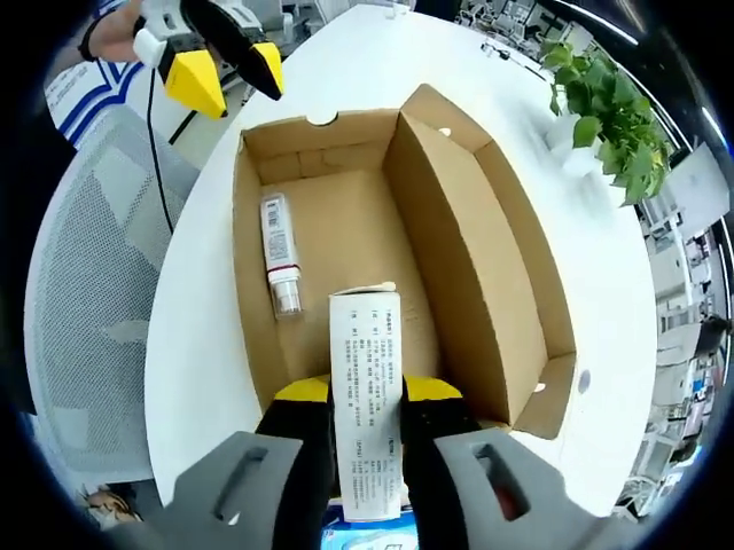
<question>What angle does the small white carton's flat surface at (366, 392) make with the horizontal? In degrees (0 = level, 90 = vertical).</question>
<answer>4 degrees</answer>
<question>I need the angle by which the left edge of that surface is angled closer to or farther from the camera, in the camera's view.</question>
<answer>closer to the camera by 4 degrees</answer>
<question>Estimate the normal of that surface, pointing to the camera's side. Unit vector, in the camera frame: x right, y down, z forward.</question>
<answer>(0.07, -0.23, -0.97)</answer>
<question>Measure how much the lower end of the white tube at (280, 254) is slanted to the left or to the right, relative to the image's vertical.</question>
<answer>to the right by 8 degrees</answer>
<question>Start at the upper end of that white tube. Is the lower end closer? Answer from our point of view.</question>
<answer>yes</answer>
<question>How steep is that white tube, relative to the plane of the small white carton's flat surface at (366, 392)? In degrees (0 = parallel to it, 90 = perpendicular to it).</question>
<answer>1 degree</answer>
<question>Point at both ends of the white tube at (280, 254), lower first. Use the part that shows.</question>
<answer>(290, 314) and (274, 193)</answer>
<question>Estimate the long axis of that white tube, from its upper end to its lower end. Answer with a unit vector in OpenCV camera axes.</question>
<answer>(0.23, 0.96, -0.19)</answer>
